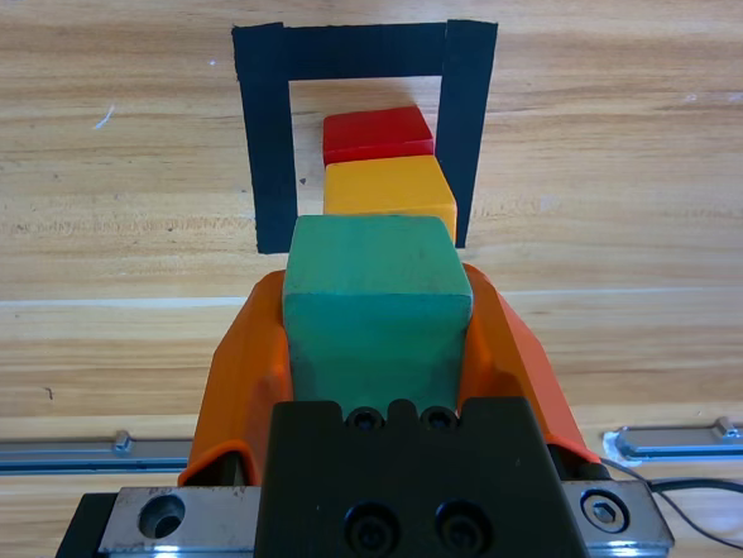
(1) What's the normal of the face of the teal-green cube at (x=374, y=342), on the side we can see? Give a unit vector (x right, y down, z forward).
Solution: (0.04, 0.53, -0.85)
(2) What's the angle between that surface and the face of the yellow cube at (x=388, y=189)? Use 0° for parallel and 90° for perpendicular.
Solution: 81°
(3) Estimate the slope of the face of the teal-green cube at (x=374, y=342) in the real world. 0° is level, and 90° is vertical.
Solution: 4°
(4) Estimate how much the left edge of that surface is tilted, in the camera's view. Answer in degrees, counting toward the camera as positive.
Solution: 3
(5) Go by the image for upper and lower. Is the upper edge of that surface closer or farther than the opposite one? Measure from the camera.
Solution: closer
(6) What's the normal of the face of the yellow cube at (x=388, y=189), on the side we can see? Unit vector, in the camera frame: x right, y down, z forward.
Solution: (-0.05, -0.76, -0.65)
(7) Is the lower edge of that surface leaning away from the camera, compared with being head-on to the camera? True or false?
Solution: false
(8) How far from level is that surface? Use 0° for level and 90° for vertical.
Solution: 85°
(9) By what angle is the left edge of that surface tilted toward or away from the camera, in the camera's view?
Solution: 4° away from the camera
